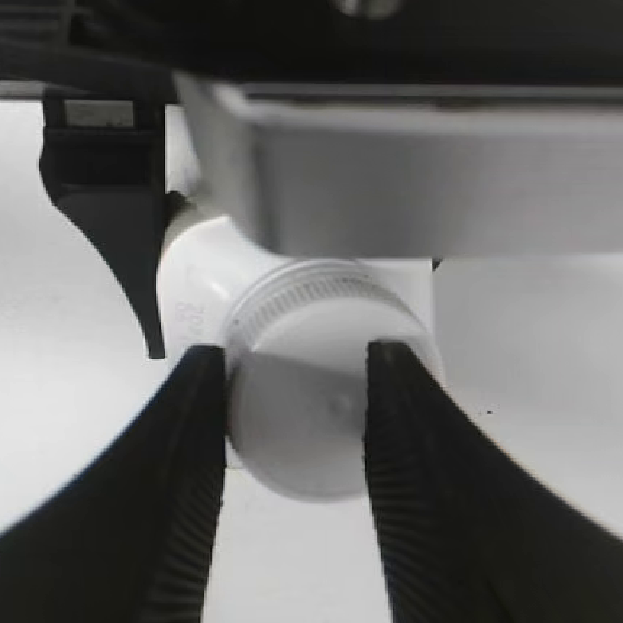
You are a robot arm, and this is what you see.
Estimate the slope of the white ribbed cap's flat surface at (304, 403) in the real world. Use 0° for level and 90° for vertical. 1 degree
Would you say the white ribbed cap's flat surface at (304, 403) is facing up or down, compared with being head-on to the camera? Down
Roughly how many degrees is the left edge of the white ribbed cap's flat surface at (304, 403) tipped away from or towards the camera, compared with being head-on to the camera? 7 degrees towards the camera
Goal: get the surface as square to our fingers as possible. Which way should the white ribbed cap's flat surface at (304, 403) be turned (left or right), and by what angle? Turn it 5 degrees left
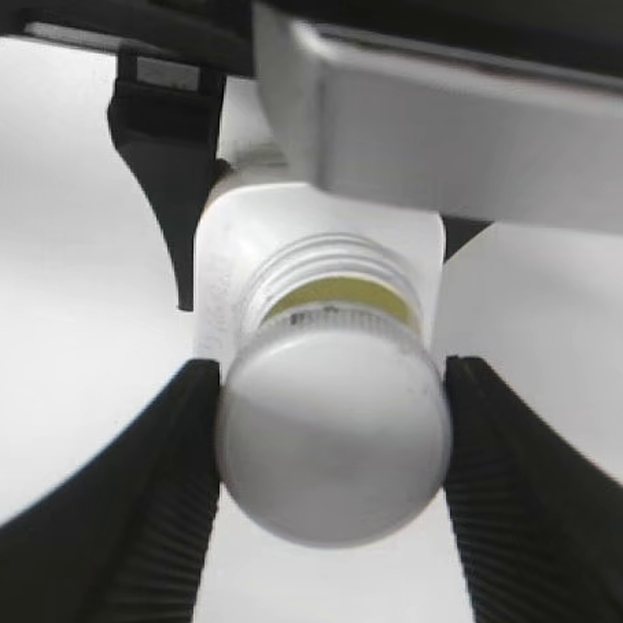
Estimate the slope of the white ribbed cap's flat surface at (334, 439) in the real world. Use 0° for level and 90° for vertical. 9 degrees
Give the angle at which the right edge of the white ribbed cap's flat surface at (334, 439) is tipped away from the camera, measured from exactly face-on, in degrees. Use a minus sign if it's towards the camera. 0
